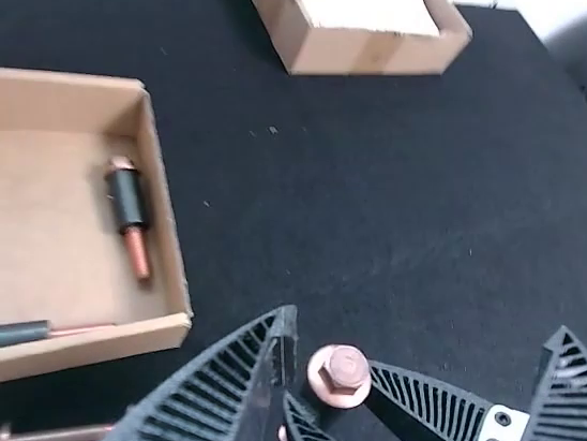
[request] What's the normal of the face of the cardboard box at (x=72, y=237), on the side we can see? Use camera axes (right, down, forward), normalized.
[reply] (0.30, -0.53, -0.79)
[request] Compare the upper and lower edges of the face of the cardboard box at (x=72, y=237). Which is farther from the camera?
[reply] the upper edge
